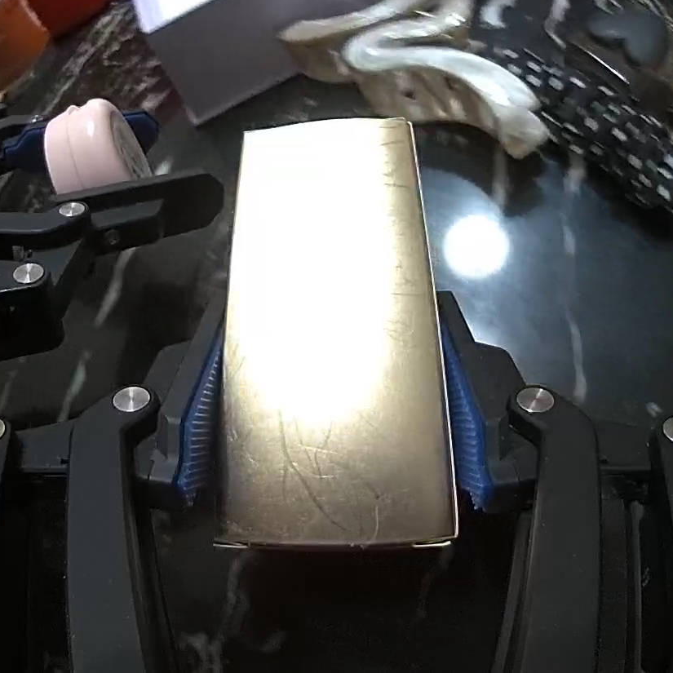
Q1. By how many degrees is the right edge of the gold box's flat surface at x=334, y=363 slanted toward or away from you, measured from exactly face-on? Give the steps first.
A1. Normal (right, down, forward): x=-0.13, y=-0.33, z=-0.94
Result: toward me by 8 deg

